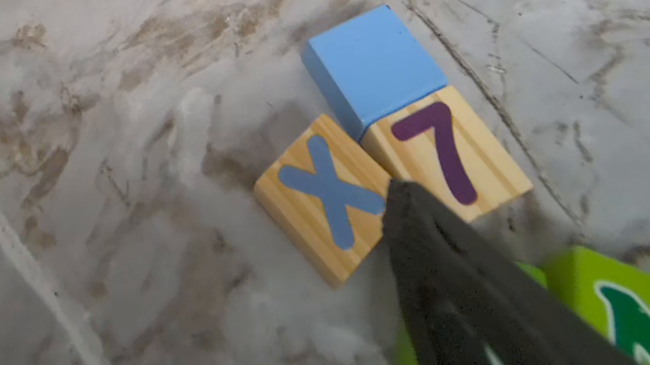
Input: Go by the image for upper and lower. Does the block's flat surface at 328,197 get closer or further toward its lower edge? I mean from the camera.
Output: Closer
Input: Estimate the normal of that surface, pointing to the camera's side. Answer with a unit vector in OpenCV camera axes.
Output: x=0.11, y=-0.24, z=-0.96
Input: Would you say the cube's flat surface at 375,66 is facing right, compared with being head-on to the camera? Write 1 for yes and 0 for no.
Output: 1
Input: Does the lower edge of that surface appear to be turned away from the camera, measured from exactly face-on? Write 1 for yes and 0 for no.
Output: 0
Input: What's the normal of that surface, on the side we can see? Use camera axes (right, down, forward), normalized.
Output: x=0.14, y=-0.26, z=-0.95
